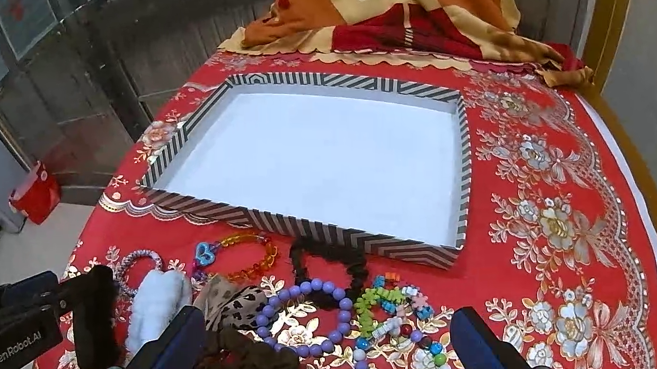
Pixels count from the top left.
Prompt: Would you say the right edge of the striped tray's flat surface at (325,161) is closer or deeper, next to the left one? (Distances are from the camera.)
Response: closer

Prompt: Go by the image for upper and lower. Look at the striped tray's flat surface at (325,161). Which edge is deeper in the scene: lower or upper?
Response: upper

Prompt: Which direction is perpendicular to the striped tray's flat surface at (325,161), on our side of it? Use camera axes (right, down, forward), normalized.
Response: (-0.10, -0.65, -0.75)

